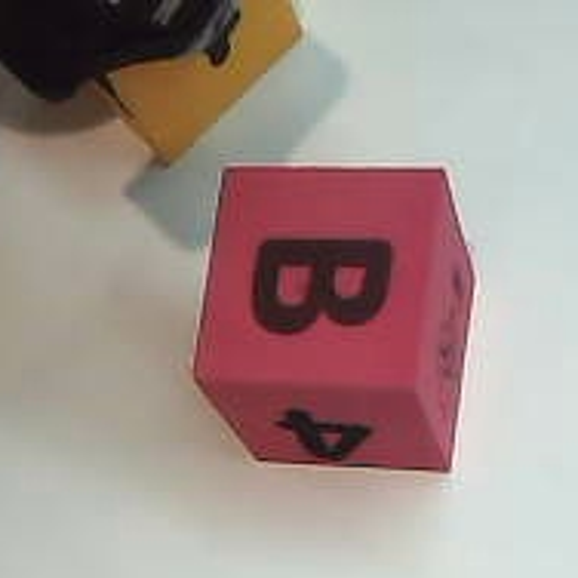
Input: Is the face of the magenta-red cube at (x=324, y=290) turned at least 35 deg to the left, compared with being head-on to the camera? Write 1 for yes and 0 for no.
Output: 0
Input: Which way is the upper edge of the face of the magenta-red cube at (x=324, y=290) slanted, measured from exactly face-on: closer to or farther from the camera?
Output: farther from the camera
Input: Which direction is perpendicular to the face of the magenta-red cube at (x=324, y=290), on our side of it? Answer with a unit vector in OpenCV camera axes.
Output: (-0.25, -0.45, -0.86)
